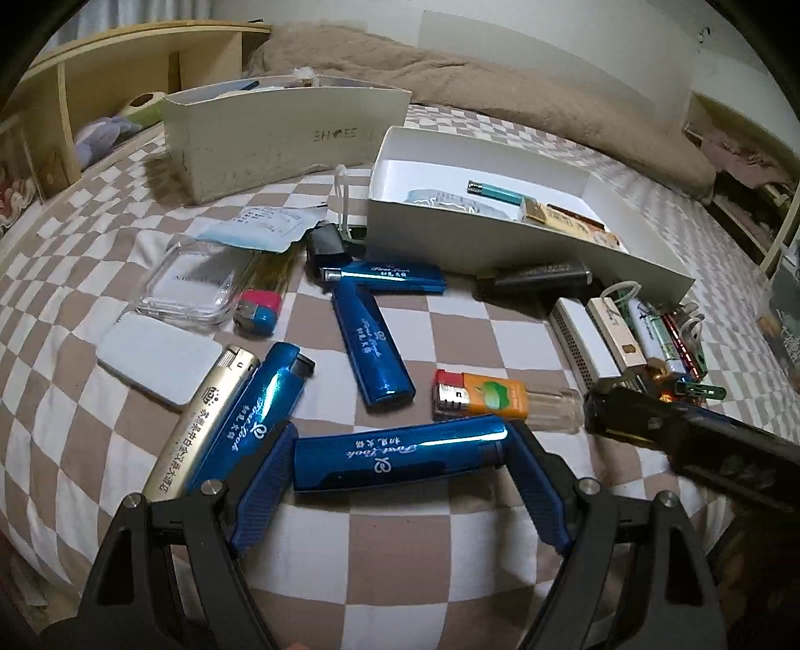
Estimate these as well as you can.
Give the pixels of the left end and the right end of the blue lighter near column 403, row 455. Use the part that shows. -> column 291, row 468 and column 513, row 433
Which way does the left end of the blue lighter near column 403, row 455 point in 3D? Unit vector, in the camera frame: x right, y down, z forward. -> [-0.99, 0.12, -0.11]
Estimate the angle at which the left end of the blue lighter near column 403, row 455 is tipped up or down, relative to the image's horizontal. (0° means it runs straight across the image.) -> down by 9°
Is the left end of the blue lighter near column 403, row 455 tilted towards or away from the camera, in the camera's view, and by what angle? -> towards by 4°
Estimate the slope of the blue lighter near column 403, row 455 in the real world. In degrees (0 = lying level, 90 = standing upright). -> 7°
